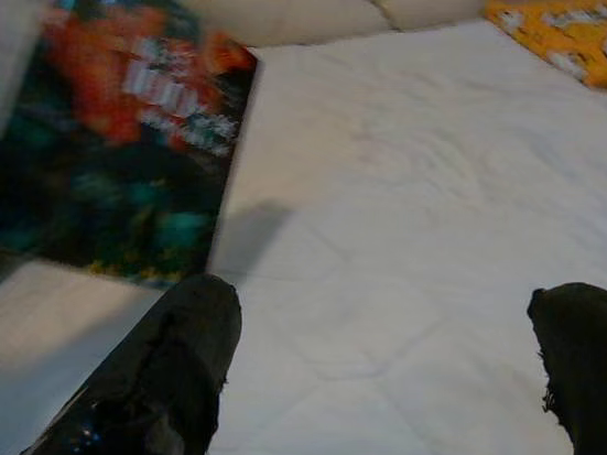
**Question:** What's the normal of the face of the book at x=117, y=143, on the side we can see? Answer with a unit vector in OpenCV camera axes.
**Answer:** (0.62, 0.02, -0.78)

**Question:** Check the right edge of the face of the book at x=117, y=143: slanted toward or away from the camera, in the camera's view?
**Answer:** Away from the camera.

